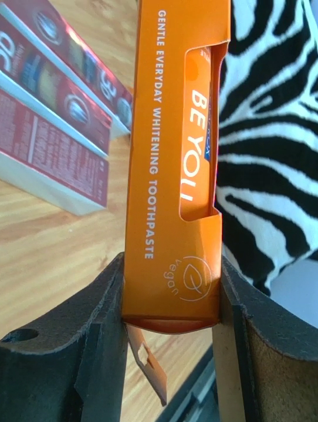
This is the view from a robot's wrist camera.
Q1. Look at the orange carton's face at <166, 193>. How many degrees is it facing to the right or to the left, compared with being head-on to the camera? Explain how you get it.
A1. Normal (right, down, forward): x=-0.06, y=-0.15, z=-0.99
Result: 2 degrees left.

